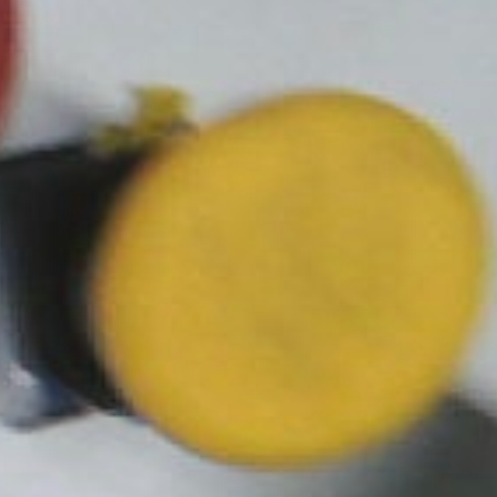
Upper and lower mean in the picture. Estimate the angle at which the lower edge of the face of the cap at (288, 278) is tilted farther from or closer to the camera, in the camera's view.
3° farther
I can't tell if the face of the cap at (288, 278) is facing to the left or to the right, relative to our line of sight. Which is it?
right
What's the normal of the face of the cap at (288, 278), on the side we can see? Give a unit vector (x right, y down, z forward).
x=0.39, y=0.03, z=-0.92
